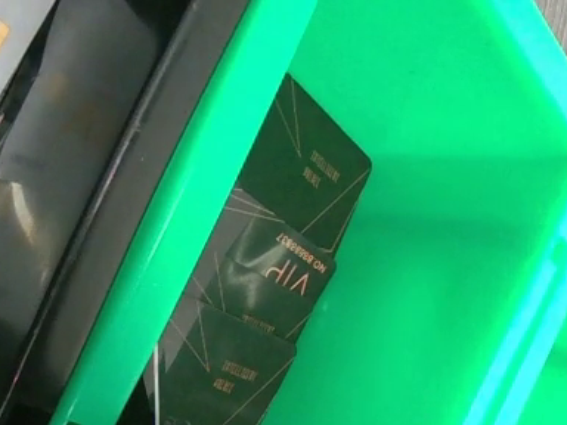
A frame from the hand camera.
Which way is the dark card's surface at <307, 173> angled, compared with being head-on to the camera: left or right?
right
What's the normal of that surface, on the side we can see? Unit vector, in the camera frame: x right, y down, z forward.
x=0.66, y=0.08, z=-0.75
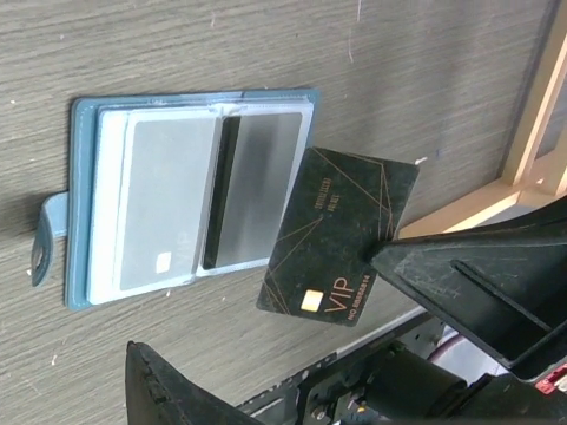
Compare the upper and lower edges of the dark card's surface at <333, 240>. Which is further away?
lower
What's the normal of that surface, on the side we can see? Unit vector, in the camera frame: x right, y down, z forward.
x=0.23, y=0.23, z=-0.95
